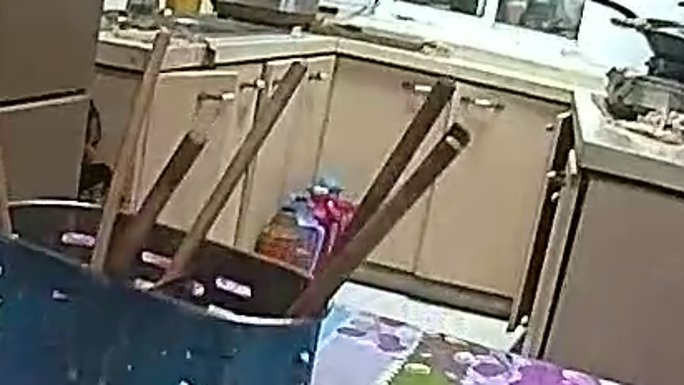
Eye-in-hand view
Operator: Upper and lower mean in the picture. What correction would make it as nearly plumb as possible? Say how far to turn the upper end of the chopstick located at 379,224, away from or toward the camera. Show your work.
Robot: Ends: upper 468,131; lower 290,317
Axis, lower to upper (right, down, forward): x=0.66, y=-0.71, z=-0.26
Up: x=0.18, y=-0.96, z=-0.23
Result: turn it away from the camera by 3°
